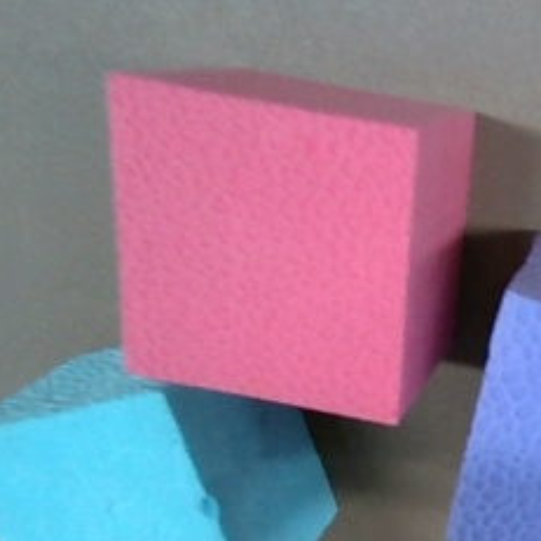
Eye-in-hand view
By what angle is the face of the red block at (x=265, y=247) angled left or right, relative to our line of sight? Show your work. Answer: Normal (right, down, forward): x=-0.38, y=0.23, z=-0.90
Result: 23 degrees left
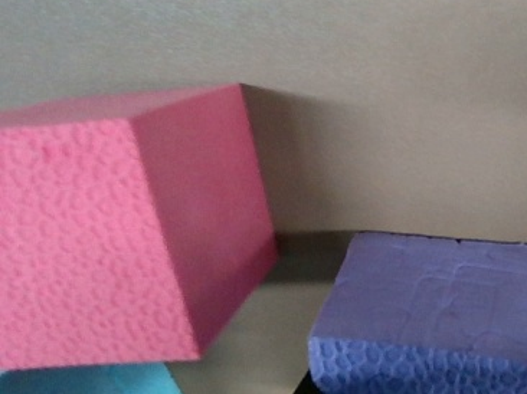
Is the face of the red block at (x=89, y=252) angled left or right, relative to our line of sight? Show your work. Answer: Normal (right, down, forward): x=-0.34, y=0.33, z=-0.88
Result: Left
